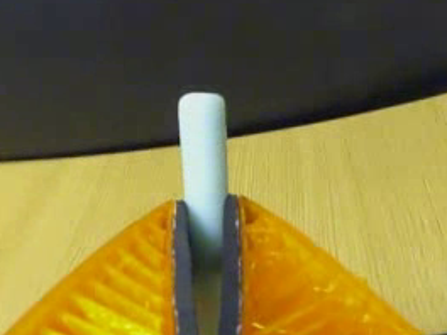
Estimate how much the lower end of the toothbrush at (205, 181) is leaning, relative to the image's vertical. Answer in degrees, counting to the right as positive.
0

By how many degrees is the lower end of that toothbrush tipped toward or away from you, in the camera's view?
toward by 4 degrees

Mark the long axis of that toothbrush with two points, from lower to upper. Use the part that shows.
(205, 269) and (204, 92)

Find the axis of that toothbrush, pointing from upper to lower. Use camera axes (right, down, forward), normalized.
(0.02, 0.99, -0.10)

